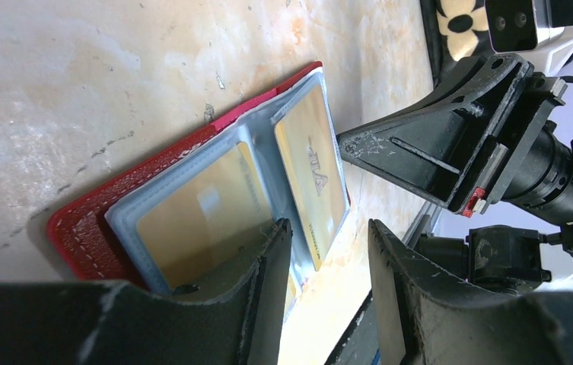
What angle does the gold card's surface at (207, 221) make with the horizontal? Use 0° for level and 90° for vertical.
1 deg
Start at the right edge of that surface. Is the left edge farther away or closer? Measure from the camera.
Closer
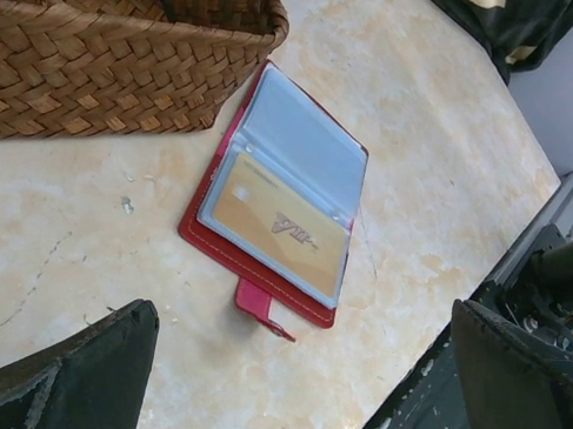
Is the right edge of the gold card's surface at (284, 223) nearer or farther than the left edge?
Farther
